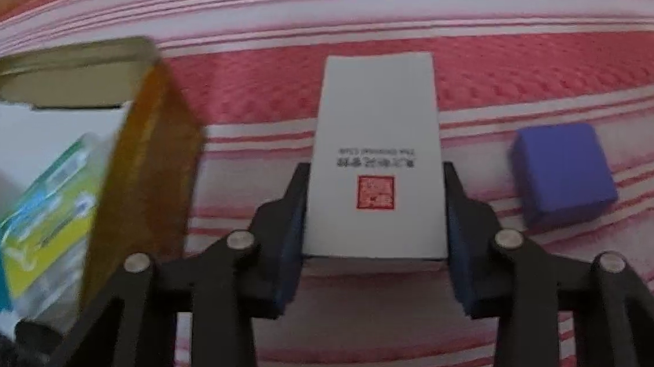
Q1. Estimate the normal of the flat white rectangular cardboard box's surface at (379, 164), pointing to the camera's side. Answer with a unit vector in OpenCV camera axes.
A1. [-0.14, -0.39, -0.91]

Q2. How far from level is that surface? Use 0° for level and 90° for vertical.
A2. 3 degrees

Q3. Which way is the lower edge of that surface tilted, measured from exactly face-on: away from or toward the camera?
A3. toward the camera

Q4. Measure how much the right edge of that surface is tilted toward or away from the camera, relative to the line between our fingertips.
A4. 2 degrees toward the camera

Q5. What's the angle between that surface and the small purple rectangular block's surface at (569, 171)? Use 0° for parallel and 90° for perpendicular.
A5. 4 degrees

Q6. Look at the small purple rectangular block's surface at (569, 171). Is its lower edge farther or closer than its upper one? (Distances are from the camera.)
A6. closer

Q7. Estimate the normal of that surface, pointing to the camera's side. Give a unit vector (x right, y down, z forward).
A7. [-0.10, -0.44, -0.89]

